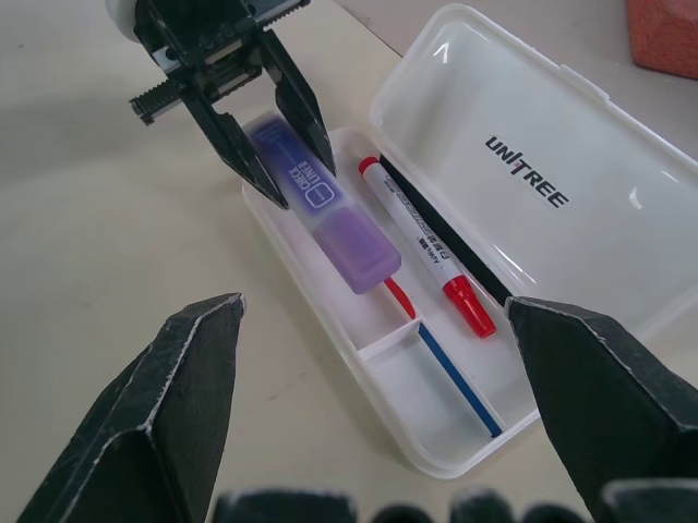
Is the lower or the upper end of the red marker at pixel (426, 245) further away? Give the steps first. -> Ends: lower (490, 335); upper (365, 159)
Axis, upper to lower (right, down, forward): (0.44, 0.76, -0.48)
Result: Upper
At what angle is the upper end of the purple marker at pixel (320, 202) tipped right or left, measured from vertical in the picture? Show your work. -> Ends: upper (257, 117); lower (381, 282)
Result: Left by 37 degrees
